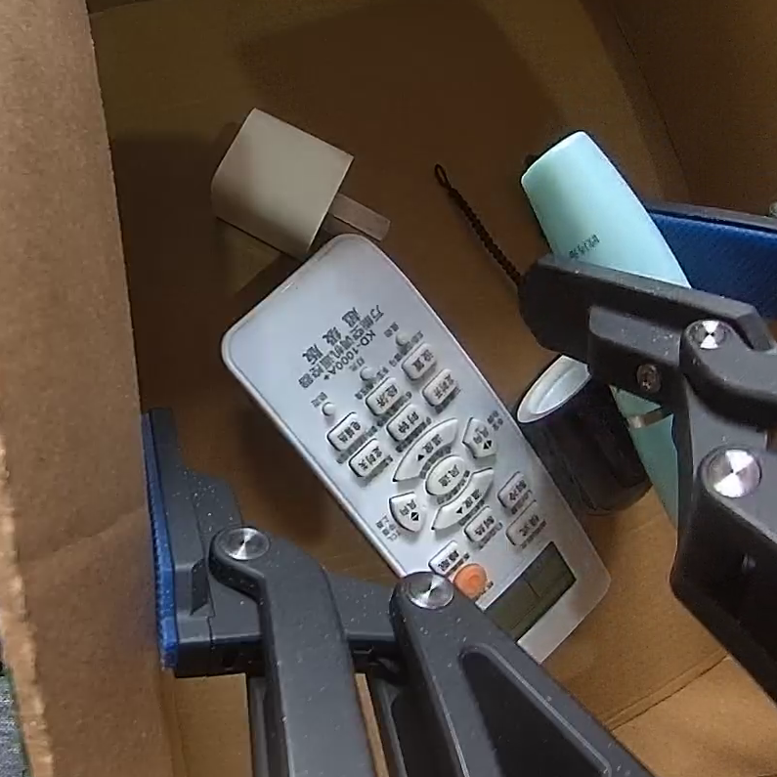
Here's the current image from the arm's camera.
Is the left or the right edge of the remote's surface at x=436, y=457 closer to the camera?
The left edge

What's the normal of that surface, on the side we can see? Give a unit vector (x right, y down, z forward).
x=0.33, y=0.01, z=-0.94

